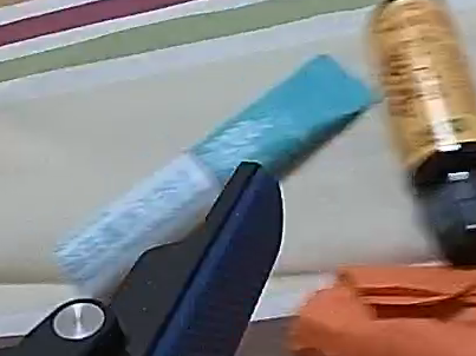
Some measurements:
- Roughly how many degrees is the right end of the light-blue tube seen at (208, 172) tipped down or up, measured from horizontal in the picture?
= up by 35°
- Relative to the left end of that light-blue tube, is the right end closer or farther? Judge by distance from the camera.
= farther
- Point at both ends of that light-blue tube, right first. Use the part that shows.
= (355, 68) and (64, 274)
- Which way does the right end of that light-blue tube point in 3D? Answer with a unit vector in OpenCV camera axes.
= (0.79, -0.57, 0.20)
